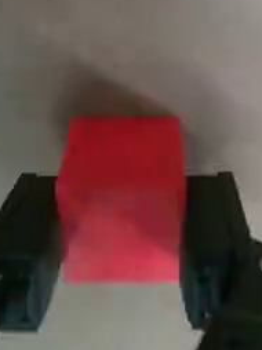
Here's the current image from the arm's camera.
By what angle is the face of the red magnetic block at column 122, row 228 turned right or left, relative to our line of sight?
4° left
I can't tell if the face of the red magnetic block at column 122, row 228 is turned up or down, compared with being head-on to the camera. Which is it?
down
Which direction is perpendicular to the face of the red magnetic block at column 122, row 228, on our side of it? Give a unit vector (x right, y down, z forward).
(-0.04, 0.55, -0.83)
